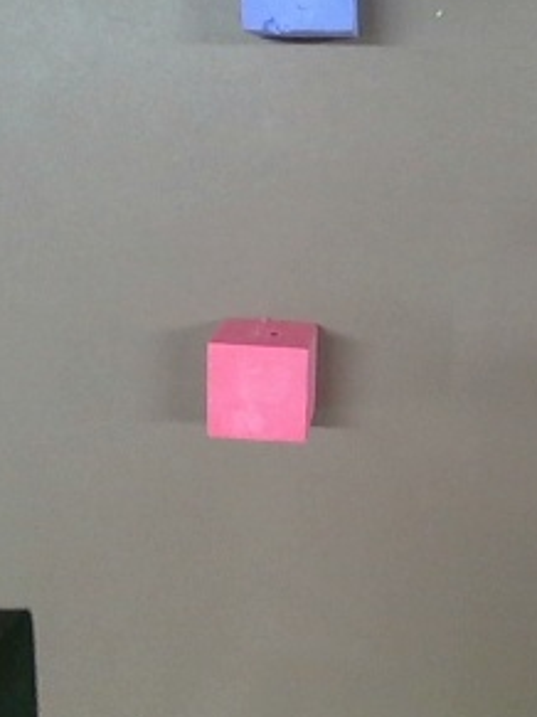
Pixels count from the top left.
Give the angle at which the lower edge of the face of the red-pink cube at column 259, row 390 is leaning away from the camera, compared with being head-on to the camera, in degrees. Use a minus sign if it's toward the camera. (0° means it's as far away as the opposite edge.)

18

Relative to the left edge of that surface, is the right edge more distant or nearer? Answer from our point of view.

Nearer.

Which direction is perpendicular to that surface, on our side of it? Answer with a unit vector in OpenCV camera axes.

[-0.17, 0.28, -0.94]

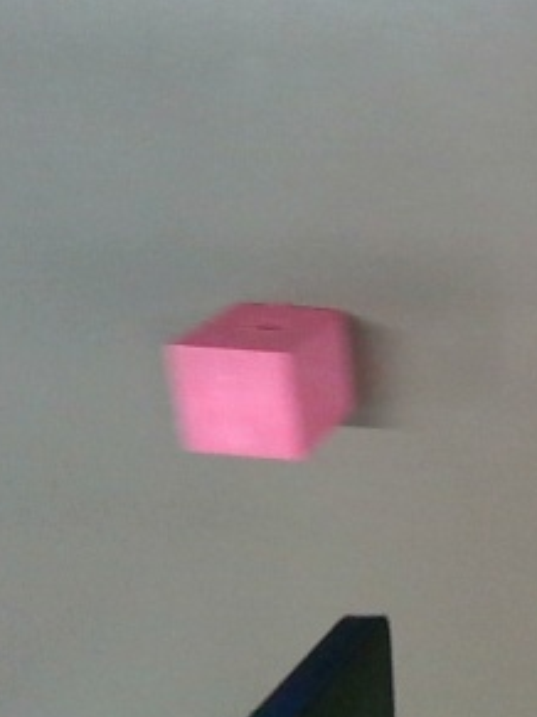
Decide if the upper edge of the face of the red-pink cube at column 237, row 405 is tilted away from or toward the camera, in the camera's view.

Toward.

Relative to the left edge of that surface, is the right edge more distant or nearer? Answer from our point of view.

Nearer.

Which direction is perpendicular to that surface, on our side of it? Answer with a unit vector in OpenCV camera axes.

[-0.50, 0.39, -0.77]

